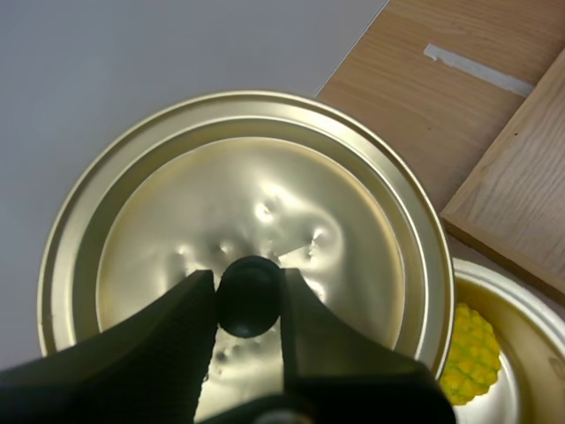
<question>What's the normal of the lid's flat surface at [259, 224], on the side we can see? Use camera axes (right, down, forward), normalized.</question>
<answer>(0.00, -0.03, -1.00)</answer>
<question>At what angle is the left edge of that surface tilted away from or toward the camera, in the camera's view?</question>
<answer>away by 4 degrees</answer>
